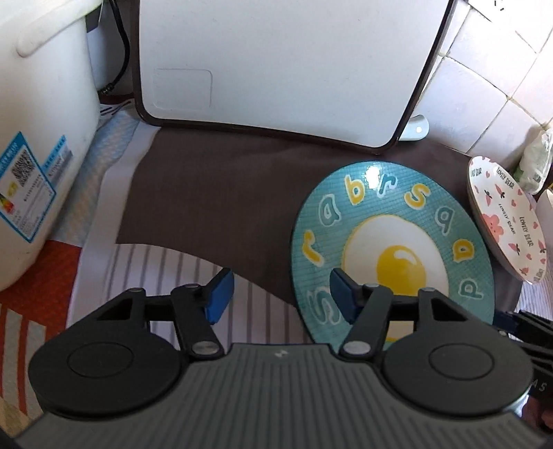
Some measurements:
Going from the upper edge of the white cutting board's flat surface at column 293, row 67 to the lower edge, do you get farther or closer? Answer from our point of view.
farther
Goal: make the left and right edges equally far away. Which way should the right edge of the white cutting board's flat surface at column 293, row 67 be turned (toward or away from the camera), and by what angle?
turn it toward the camera by 4 degrees
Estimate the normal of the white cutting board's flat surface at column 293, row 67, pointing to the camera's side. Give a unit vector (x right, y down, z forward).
[0.01, 0.79, -0.61]
